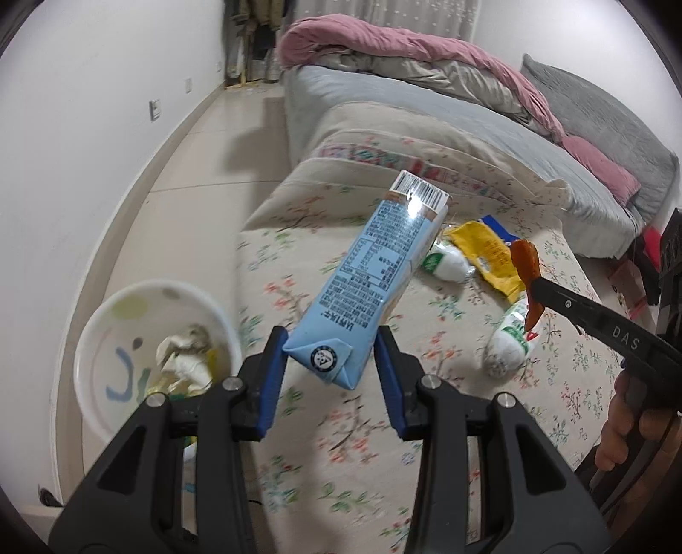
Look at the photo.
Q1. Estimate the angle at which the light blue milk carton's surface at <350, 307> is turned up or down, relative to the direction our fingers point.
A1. Up by 40°.

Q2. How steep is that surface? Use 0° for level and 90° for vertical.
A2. 19°.

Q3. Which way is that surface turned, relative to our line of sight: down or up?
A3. Up.

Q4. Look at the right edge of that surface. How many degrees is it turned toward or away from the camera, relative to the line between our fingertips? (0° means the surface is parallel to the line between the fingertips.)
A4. Toward by 6°.

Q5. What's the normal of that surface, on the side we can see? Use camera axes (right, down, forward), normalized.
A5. [-0.05, -0.39, -0.92]

